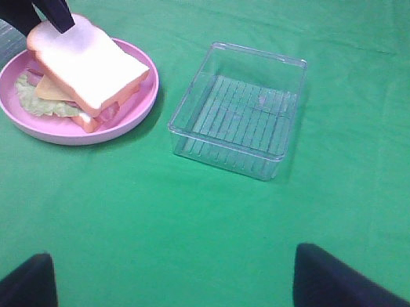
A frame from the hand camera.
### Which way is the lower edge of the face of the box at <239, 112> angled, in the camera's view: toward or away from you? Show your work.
Normal (right, down, forward): x=0.11, y=-0.67, z=-0.73
Result: toward me

